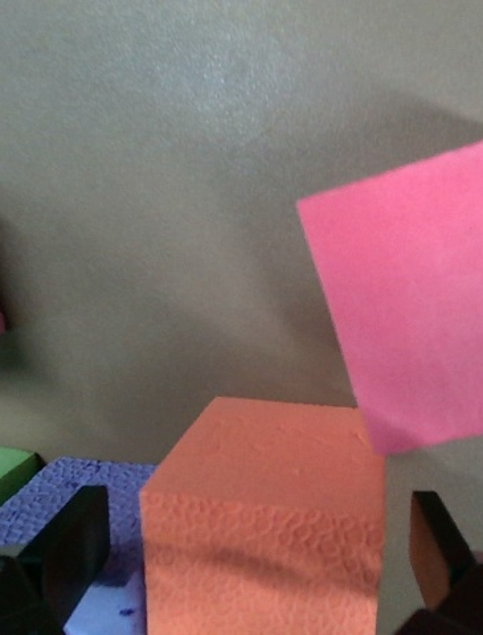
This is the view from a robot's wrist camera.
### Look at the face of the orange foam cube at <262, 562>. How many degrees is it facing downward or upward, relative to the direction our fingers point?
8 deg down

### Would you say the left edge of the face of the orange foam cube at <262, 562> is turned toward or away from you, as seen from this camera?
Away

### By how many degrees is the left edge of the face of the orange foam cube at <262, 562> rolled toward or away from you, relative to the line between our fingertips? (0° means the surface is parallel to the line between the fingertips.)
8 deg away

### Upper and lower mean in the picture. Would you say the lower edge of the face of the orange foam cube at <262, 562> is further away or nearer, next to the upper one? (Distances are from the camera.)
Further away

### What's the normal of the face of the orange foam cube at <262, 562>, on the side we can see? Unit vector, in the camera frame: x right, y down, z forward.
(-0.23, 0.21, -0.95)

